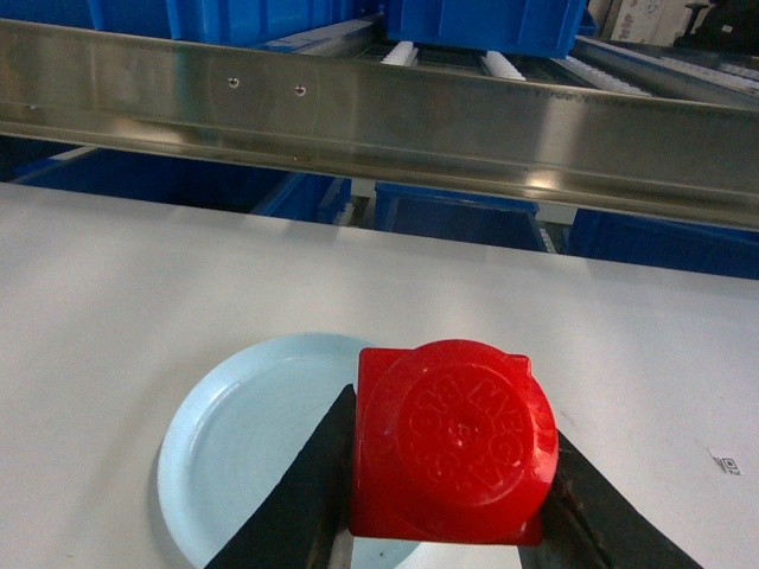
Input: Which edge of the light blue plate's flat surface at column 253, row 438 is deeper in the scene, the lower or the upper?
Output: Upper.
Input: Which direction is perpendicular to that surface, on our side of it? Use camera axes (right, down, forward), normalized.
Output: (0.08, -0.73, -0.67)
